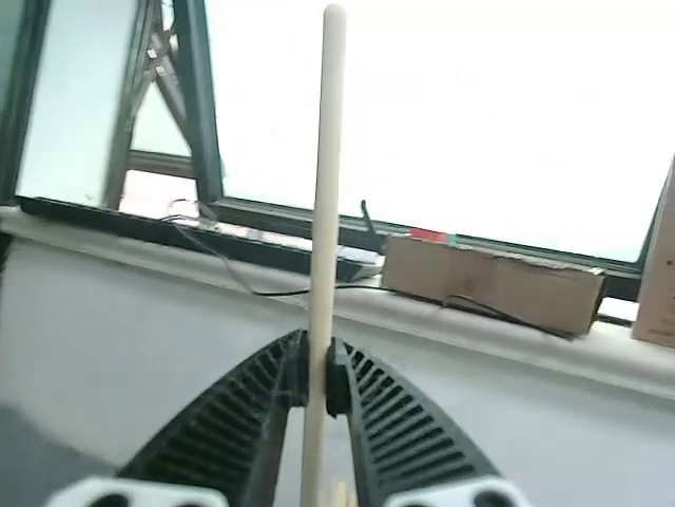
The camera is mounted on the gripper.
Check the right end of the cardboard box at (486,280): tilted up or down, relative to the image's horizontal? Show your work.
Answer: Ends: right (601,304); left (385,259)
Result: Down.
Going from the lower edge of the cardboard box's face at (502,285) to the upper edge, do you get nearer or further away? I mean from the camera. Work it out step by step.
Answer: Normal (right, down, forward): (-0.45, 0.09, -0.89)
Result: Nearer.
